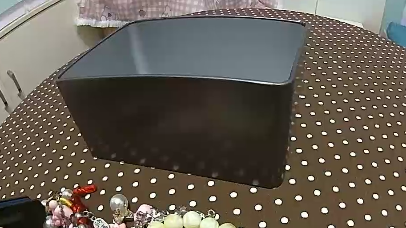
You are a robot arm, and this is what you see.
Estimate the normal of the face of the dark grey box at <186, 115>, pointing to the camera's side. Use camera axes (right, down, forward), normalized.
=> (-0.35, 0.59, -0.73)
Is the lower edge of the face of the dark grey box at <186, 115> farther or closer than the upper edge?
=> farther
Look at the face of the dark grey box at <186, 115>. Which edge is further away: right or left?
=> the left edge
